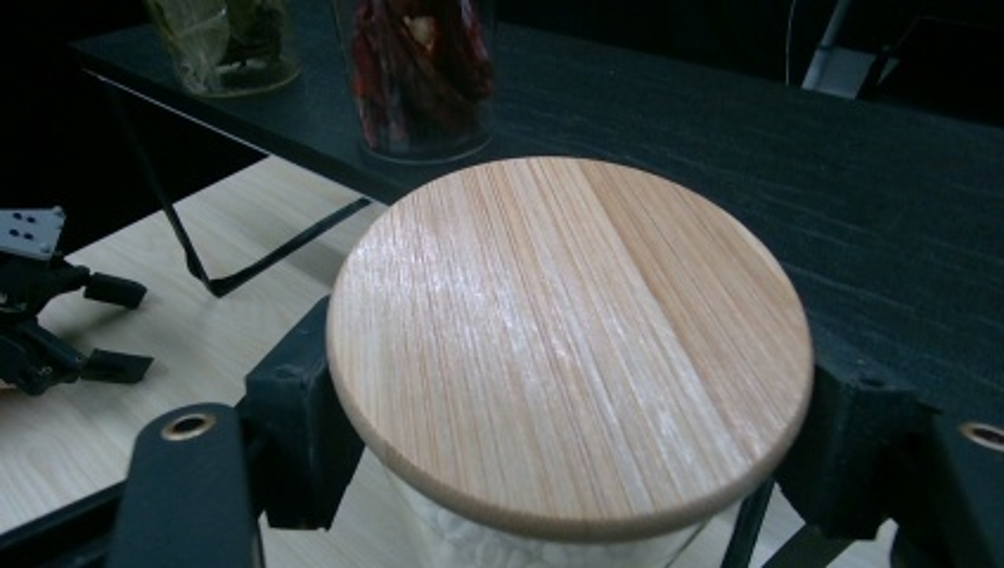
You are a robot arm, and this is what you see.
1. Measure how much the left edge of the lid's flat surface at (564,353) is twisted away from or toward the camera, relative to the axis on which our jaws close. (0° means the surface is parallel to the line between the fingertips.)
0 degrees.
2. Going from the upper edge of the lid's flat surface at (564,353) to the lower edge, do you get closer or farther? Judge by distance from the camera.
Closer.
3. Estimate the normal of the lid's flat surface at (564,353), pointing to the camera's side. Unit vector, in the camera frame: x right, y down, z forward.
(0.02, -0.70, -0.71)
